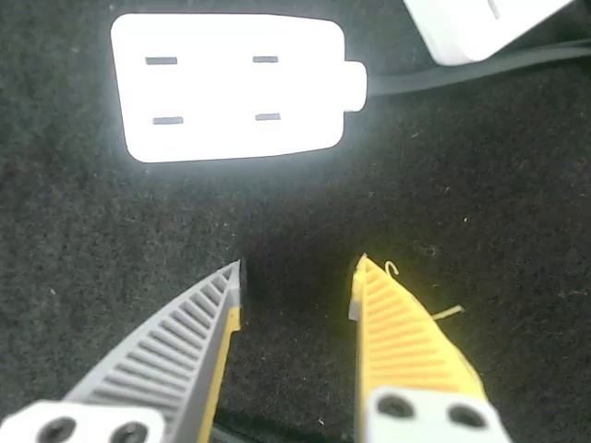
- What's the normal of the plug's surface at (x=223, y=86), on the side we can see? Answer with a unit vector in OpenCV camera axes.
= x=0.21, y=0.31, z=-0.93
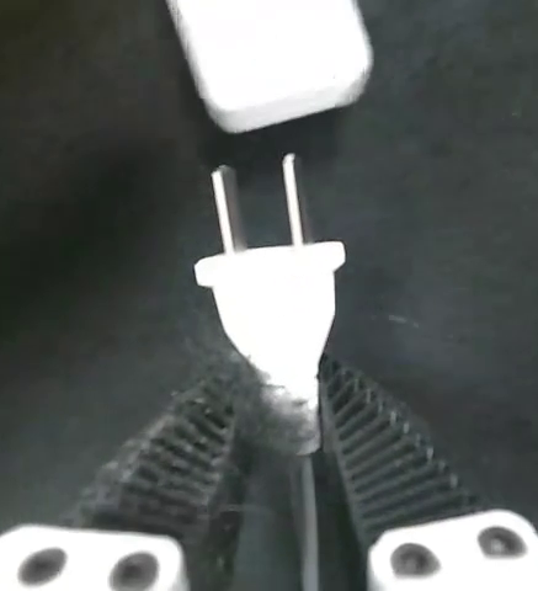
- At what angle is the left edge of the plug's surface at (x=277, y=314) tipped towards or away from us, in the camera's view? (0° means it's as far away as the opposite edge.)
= Away from us by 3 deg.
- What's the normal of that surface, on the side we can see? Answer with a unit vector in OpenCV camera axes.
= x=-0.06, y=0.28, z=-0.96
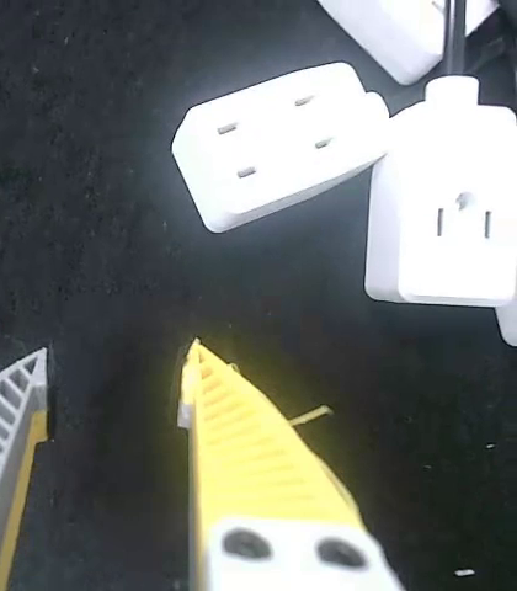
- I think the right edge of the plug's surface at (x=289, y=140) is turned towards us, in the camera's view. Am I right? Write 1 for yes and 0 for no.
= 0
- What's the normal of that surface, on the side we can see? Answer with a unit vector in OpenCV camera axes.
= x=0.31, y=-0.12, z=-0.94
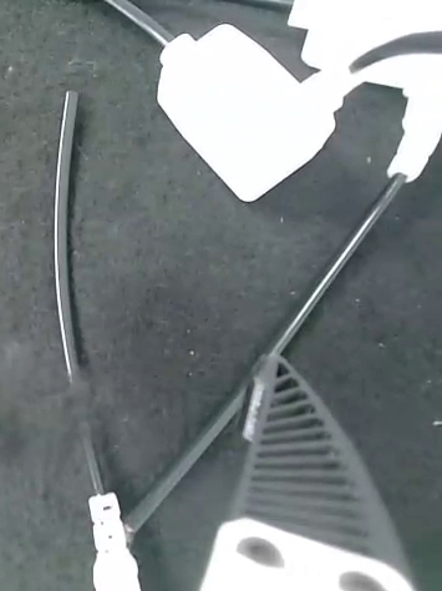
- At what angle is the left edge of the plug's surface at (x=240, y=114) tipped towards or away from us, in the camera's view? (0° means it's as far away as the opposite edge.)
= 0 deg.
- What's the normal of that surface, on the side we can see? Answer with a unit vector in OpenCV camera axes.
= x=-0.02, y=0.08, z=-1.00
